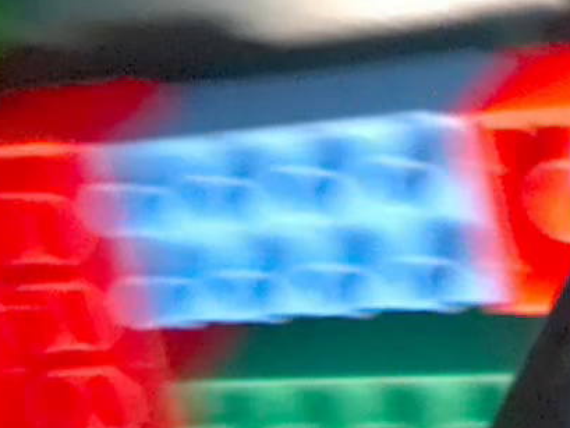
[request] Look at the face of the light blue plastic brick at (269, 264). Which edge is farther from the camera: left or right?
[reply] left
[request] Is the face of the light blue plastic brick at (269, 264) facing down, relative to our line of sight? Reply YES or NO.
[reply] YES
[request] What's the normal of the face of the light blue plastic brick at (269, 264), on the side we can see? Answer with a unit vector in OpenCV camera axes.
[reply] (-0.51, 0.50, -0.70)
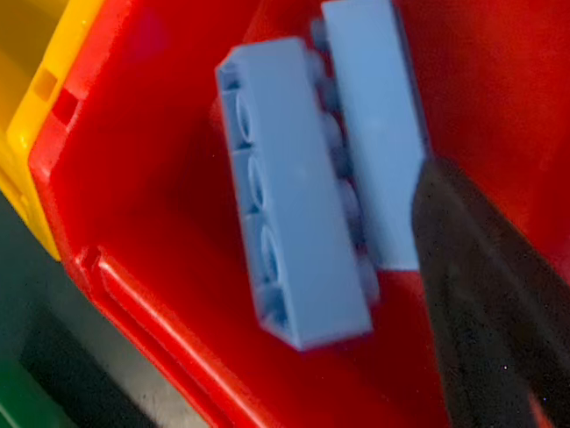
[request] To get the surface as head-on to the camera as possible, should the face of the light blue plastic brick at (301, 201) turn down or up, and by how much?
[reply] turn it 4 deg up
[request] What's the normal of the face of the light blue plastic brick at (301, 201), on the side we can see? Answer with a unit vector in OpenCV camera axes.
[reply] (-0.09, 0.09, -0.99)
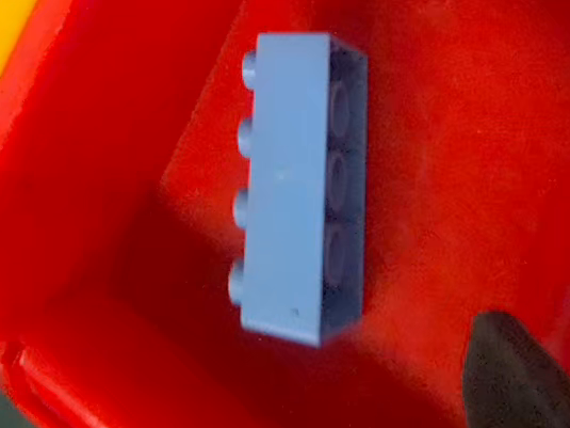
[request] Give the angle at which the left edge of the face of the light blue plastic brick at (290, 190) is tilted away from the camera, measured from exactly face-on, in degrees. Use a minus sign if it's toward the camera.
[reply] 21
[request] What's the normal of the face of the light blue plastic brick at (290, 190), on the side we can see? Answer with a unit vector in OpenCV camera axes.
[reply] (-0.37, 0.04, -0.93)
